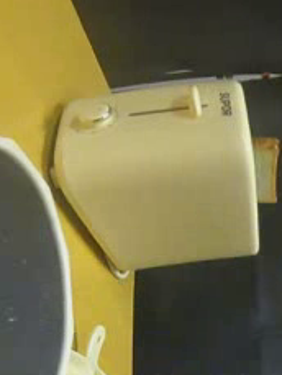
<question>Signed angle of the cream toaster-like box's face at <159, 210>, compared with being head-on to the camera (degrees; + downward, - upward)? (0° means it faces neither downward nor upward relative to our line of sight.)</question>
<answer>52</answer>
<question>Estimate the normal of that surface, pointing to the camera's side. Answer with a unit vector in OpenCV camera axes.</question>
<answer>[0.07, 0.76, -0.65]</answer>
